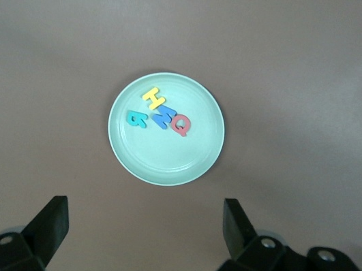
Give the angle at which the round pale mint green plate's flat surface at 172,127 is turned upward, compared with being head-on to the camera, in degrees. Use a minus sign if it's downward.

-13

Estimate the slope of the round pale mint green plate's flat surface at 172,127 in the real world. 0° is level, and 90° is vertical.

1 degree

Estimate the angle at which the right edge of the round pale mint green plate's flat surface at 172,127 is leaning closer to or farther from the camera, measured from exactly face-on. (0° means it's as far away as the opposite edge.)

closer to the camera by 6 degrees

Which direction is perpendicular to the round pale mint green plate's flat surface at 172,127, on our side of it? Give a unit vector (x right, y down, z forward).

(-0.06, 0.25, -0.96)

